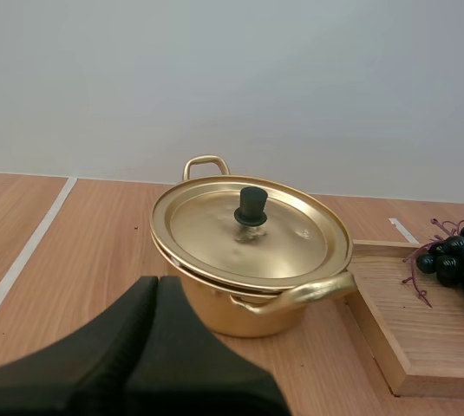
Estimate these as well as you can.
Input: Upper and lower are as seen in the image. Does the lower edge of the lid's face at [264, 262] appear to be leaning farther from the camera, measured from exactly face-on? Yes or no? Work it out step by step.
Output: Normal (right, down, forward): [0.14, -0.86, -0.49]
Result: no
